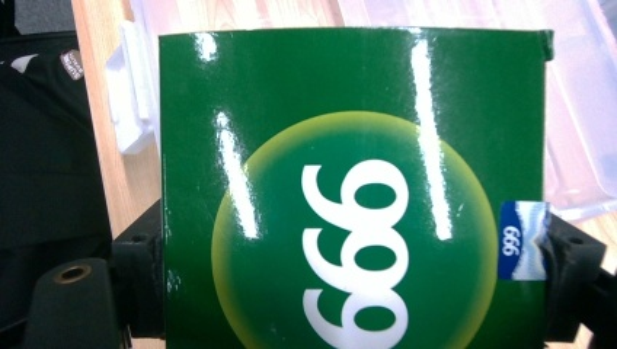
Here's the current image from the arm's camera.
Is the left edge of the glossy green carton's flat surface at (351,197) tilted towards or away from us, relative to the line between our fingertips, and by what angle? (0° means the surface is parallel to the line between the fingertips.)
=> 0°
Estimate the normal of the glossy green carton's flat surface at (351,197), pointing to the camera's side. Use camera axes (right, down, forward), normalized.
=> [0.00, 0.03, -1.00]
